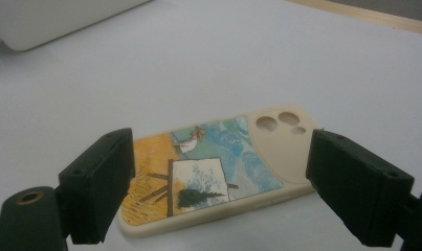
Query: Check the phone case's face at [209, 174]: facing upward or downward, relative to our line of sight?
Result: Upward
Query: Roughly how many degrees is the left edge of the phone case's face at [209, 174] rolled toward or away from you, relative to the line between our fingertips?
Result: Away from me by 3°
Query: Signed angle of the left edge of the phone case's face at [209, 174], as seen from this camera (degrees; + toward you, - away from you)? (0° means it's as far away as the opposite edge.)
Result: -1
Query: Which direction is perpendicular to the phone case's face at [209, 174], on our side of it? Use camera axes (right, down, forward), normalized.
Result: x=-0.01, y=-0.65, z=-0.76
